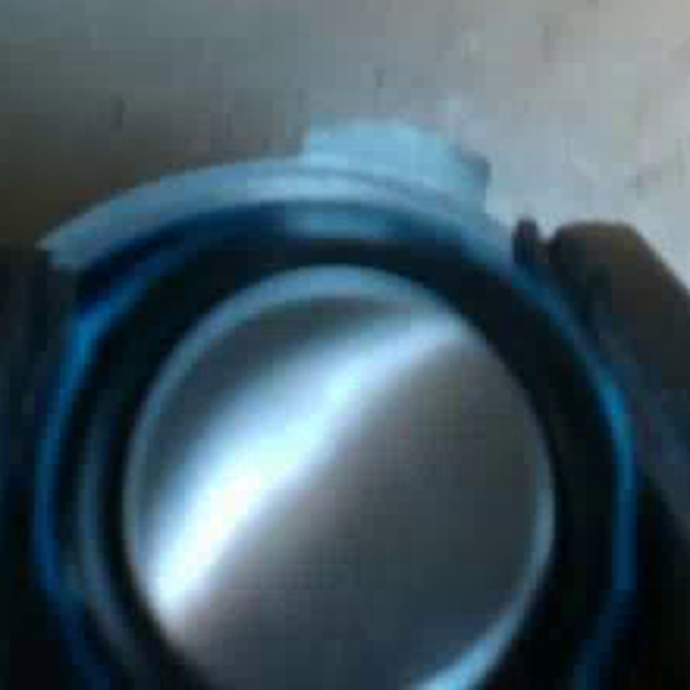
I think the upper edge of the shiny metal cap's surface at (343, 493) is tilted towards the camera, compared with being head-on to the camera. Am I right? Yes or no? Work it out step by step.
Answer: Normal (right, down, forward): [0.04, -0.36, -0.93]
Result: no
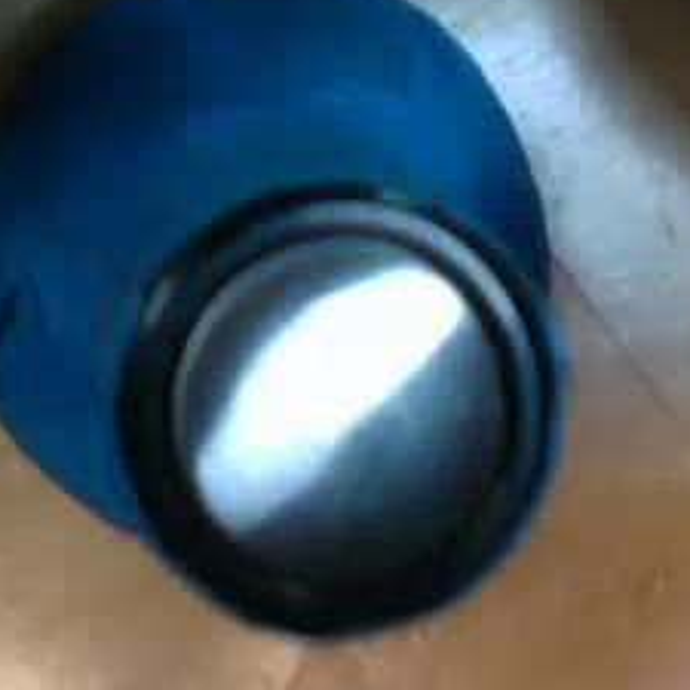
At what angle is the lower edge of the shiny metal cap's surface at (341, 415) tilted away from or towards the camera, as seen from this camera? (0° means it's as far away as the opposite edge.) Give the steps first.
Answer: Normal (right, down, forward): [0.13, 0.16, -0.98]
Result: away by 12 deg
